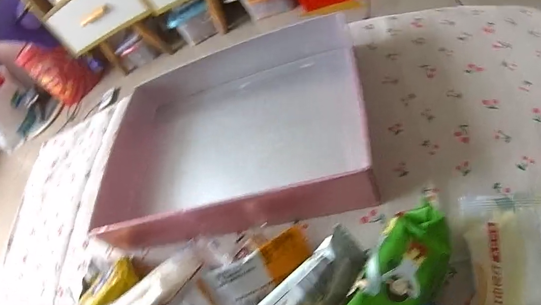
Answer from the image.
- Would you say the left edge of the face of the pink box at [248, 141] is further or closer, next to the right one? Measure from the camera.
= Further
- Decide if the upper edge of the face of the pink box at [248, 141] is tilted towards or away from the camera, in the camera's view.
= Away
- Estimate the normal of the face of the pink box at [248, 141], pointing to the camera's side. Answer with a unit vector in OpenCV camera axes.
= x=-0.39, y=-0.57, z=-0.72
